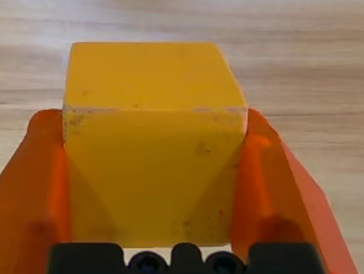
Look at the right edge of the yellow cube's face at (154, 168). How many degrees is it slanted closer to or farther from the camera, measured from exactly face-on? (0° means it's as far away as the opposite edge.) farther by 4°
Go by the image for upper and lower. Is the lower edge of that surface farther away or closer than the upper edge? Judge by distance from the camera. farther away
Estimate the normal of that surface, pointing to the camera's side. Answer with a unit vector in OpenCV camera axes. x=0.11, y=0.52, z=-0.85
